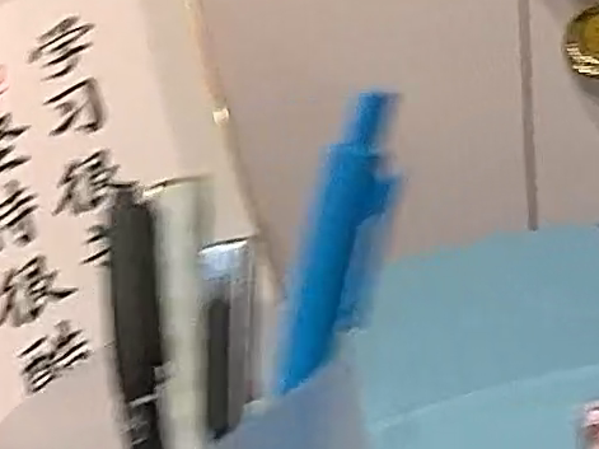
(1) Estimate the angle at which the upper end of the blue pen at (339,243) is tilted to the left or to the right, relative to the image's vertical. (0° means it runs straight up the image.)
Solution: To the right by 15°.
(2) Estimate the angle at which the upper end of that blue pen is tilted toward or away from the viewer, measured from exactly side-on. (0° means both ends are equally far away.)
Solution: Toward the viewer by 10°.
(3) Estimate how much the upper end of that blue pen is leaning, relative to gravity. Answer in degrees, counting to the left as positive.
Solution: -24
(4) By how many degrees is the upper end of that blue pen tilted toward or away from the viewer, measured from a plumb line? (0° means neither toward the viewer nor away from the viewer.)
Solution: Away from the viewer by 6°.
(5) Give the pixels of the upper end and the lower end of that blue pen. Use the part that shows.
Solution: (386,93) and (302,397)
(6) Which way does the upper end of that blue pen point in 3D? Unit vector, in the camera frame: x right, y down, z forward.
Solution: x=0.20, y=-0.97, z=-0.16
